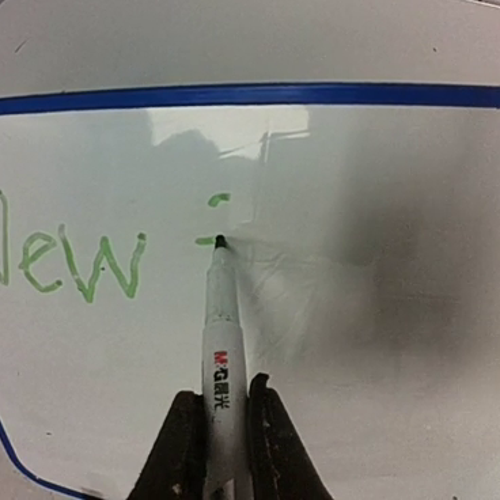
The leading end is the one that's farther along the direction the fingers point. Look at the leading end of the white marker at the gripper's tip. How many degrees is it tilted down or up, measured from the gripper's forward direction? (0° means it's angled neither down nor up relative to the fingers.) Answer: down by 4°
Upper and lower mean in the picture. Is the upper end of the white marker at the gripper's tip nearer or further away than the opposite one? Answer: further away
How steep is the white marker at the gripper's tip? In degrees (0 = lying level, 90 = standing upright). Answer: 28°
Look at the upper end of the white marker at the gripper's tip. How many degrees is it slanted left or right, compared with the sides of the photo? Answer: left by 2°
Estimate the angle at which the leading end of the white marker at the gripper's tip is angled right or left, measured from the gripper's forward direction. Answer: left by 1°
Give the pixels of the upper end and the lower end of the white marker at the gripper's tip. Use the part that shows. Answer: (219,235) and (229,499)
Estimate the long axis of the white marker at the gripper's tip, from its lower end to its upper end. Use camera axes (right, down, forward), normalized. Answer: x=-0.08, y=-0.53, z=0.85
